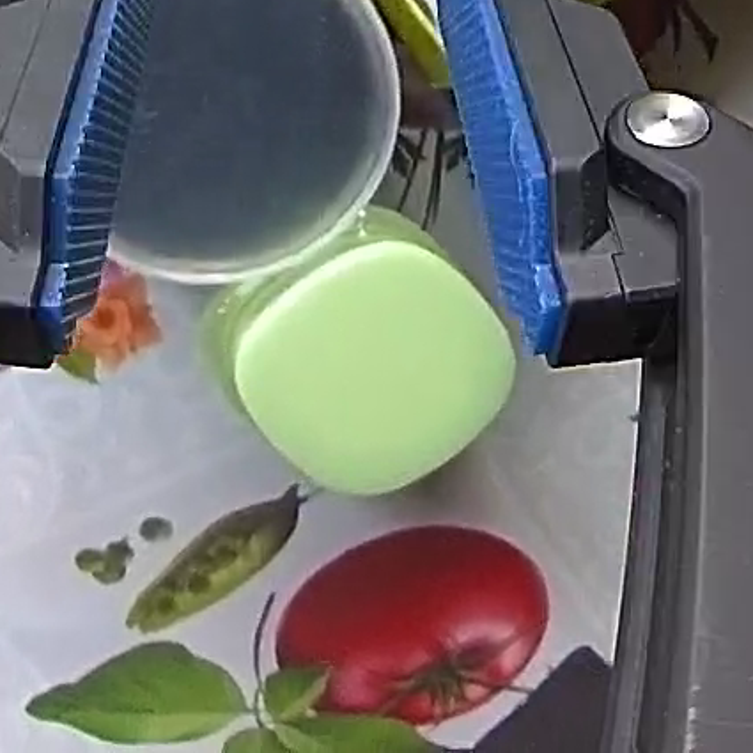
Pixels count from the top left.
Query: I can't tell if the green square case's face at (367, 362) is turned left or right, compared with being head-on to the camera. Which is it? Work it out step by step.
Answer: Normal (right, down, forward): x=0.19, y=0.22, z=-0.96
Result: Right
